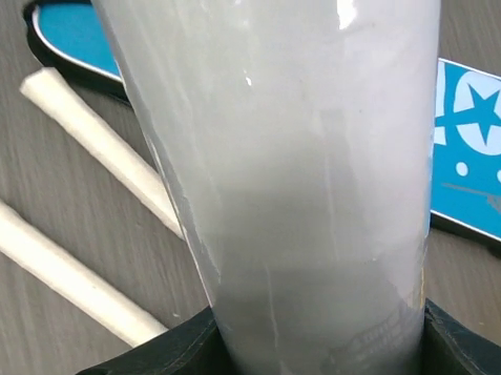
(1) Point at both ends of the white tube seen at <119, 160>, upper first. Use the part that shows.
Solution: <34, 72> and <187, 231>
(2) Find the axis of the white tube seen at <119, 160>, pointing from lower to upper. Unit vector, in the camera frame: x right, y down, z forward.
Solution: x=-0.66, y=-0.75, z=0.05
